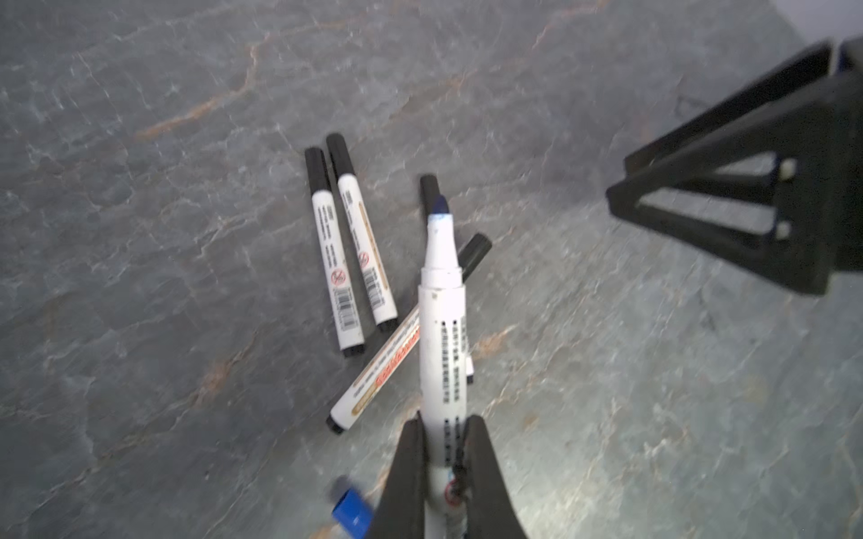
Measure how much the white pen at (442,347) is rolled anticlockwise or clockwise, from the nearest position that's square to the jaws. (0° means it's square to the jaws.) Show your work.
Ends: upper (442,196); lower (442,538)
Axis, lower to upper (right, down, forward): (0.00, -1.00, 0.01)
Fingers: (0.00, -0.46, 0.89)
Result: 0 degrees
